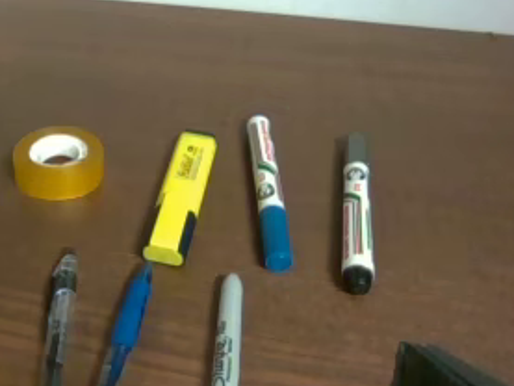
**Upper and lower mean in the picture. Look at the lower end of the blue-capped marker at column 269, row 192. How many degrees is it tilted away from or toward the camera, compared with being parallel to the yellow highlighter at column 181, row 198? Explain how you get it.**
Ends: lower column 281, row 271; upper column 257, row 115
Axis, upper to lower (right, down, forward): (0.08, 0.68, -0.73)
Other ends: lower column 161, row 264; upper column 200, row 133
Other axis, upper to lower: (-0.10, 0.64, -0.77)
Result: 3 degrees away

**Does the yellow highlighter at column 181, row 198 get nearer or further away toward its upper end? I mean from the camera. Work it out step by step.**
Ends: upper column 200, row 133; lower column 161, row 264
Axis, lower to upper (right, down, forward): (0.10, -0.64, 0.77)
Result: Further away

